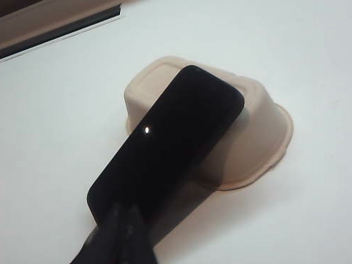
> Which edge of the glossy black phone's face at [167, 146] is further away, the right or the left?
left
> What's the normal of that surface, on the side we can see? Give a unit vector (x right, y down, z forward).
(-0.45, -0.31, -0.84)
